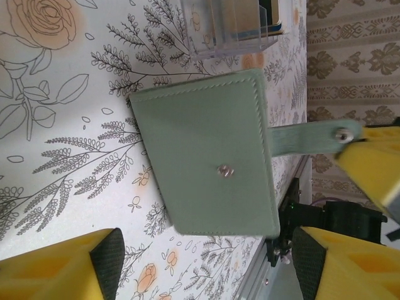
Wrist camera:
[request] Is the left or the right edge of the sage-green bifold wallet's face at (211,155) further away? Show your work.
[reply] Normal (right, down, forward): (-0.28, 0.46, -0.84)
Result: Left
